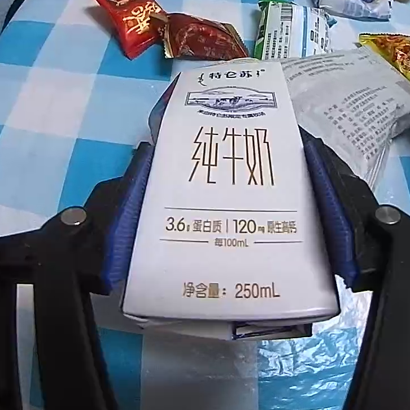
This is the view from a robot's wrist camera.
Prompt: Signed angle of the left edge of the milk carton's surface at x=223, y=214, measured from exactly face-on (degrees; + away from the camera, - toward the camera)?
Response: 1

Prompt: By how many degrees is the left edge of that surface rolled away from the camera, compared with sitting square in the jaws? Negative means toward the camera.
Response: 0

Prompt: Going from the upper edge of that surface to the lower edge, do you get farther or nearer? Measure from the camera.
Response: nearer

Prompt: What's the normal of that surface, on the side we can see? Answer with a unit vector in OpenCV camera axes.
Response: (-0.04, -0.58, -0.81)

